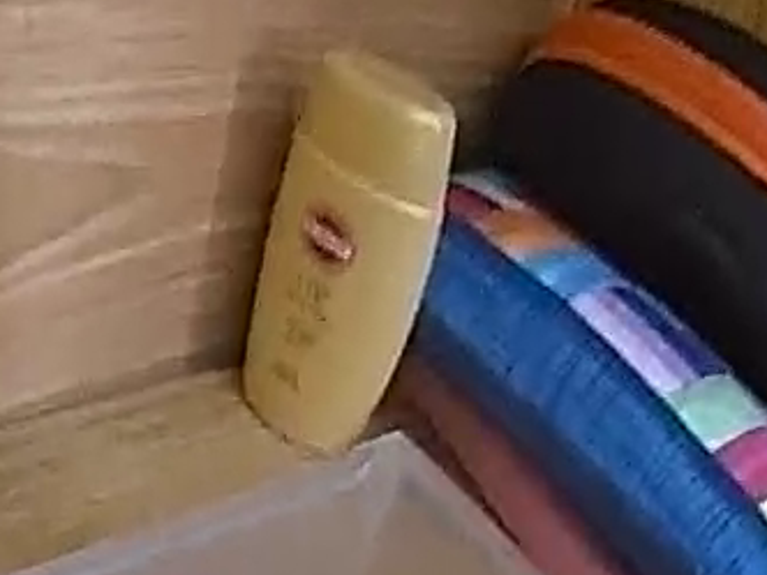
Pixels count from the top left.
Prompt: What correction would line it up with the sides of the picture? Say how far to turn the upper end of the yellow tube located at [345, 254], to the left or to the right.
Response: Turn it left by 12°

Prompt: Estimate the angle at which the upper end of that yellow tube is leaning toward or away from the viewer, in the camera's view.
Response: Toward by 25°

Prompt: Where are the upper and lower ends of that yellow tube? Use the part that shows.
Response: [382, 58] and [296, 449]

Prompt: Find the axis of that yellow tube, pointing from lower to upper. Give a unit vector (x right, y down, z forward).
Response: x=0.27, y=-0.86, z=-0.42

